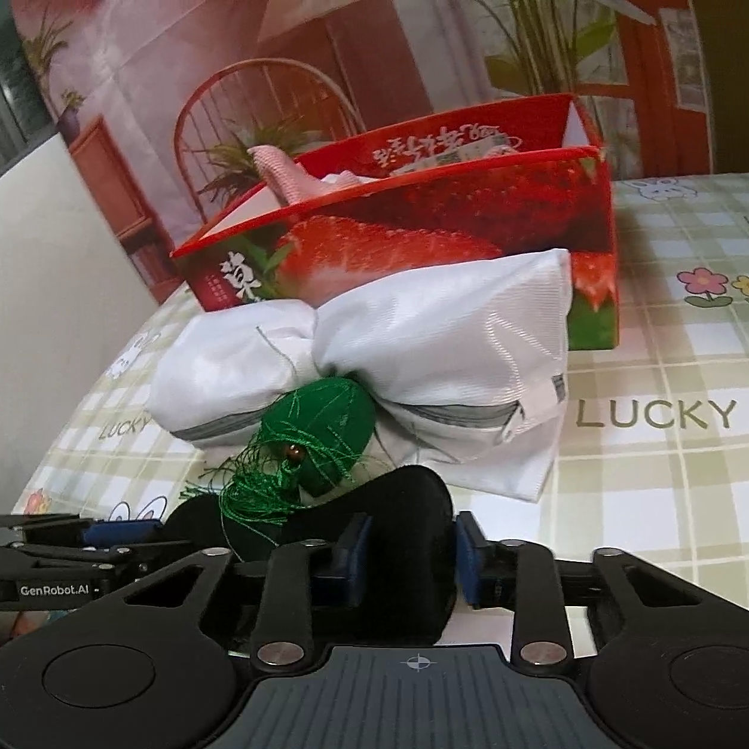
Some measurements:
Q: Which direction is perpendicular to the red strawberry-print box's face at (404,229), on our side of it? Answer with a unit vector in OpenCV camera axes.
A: x=-0.33, y=0.68, z=-0.65
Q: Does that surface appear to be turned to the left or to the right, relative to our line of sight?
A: Left.
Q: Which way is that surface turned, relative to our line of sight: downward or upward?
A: Down.
